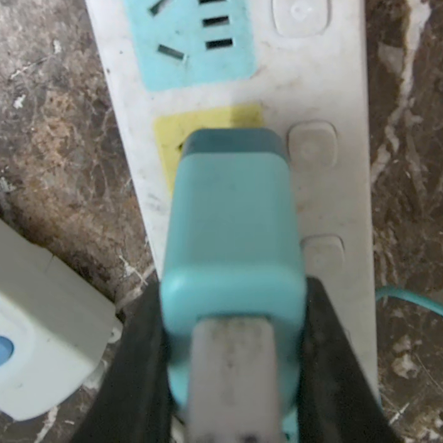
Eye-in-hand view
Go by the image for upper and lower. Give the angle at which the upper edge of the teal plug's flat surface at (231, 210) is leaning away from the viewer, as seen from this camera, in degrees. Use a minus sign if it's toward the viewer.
45
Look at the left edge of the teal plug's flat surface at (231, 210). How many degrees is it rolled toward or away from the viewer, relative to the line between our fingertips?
away by 2°
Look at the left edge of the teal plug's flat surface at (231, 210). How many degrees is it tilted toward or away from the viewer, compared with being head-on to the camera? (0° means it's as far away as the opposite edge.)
away by 3°
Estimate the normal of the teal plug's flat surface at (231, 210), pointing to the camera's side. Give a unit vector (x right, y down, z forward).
[-0.05, -0.69, -0.72]
